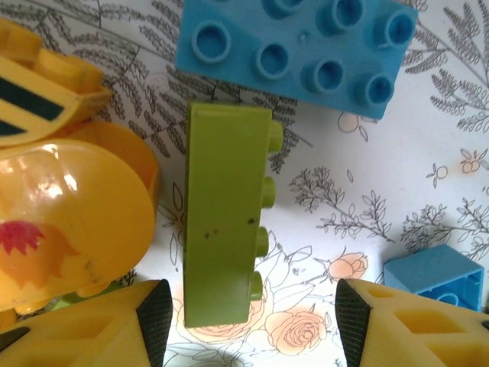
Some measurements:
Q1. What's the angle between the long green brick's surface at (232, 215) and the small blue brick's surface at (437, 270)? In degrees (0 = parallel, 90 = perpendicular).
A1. 89°.

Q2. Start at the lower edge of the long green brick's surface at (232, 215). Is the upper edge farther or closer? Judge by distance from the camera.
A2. Closer.

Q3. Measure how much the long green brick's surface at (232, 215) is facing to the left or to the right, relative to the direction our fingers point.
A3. Right by 14°.

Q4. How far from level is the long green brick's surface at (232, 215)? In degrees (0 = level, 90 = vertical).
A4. 2°.

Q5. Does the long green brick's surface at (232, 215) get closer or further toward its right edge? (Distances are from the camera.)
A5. Further.

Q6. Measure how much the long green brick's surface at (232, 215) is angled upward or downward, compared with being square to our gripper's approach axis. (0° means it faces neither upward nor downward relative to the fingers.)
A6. Up by 8°.

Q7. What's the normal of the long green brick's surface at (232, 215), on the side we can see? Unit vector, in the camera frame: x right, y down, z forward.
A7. [0.22, 0.30, -0.93]

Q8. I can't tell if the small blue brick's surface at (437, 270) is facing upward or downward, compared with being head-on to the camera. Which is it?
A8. Up.

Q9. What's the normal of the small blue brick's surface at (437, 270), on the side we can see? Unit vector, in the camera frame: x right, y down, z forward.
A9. [-0.26, -0.91, -0.33]

